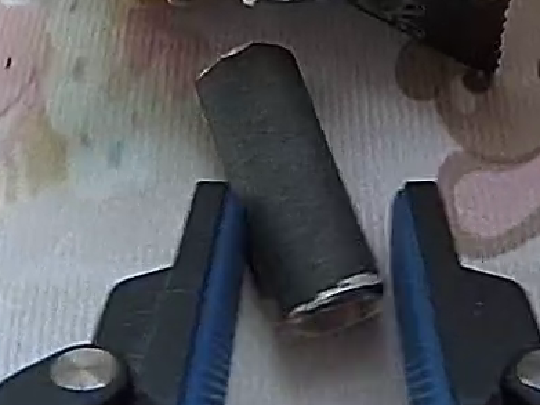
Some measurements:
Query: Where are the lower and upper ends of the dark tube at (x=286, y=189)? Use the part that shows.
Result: (x=339, y=328) and (x=235, y=48)
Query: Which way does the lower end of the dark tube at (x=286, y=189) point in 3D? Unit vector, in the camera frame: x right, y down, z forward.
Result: (0.28, 0.82, -0.51)
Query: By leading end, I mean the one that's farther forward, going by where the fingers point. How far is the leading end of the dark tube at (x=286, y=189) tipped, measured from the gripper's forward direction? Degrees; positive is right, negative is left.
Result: -21
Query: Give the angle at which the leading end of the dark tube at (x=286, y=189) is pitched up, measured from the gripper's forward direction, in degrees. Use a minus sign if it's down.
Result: 30
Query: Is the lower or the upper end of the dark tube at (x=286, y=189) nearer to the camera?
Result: Lower.
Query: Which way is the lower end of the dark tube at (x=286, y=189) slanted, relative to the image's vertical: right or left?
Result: Right.
